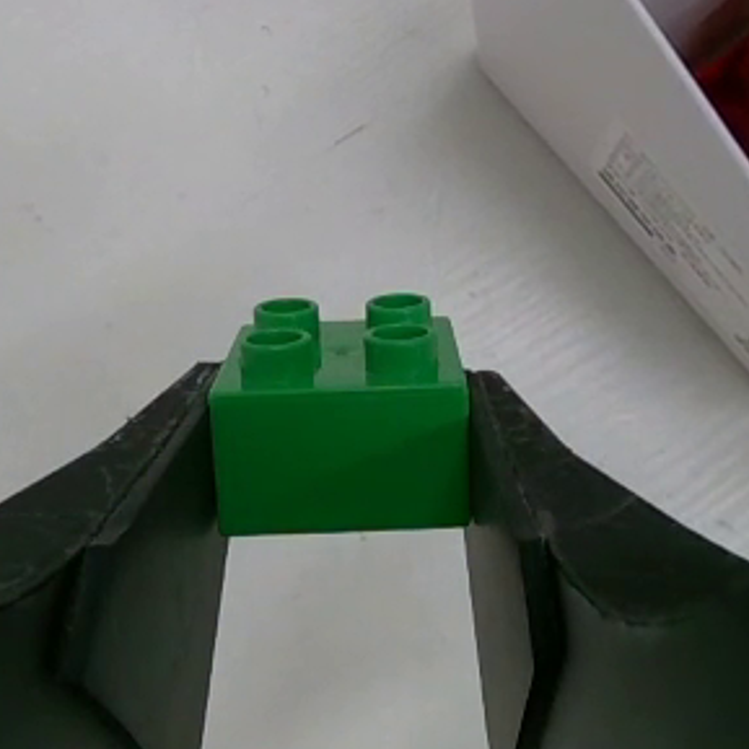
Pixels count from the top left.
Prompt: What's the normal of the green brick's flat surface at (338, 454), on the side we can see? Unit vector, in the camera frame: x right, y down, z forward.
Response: x=-0.02, y=0.33, z=-0.95

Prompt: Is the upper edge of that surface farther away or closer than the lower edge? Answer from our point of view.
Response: closer

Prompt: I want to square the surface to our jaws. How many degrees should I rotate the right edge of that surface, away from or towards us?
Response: turn it away from us by 1 degree

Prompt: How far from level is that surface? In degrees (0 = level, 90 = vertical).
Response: 28 degrees

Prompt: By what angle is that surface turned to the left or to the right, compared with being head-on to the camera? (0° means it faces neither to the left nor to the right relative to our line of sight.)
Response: to the left by 3 degrees

